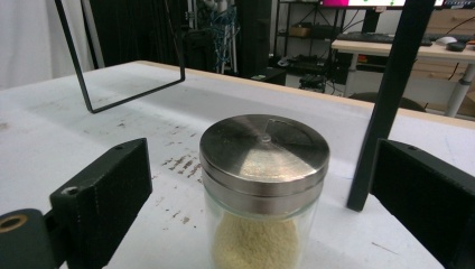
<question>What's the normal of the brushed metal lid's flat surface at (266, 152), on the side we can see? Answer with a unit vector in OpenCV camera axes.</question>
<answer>x=-0.01, y=-0.86, z=-0.50</answer>
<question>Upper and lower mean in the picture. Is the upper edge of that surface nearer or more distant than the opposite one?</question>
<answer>More distant</answer>
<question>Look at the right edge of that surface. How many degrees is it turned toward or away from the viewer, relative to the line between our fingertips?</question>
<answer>Toward the viewer by 1°</answer>
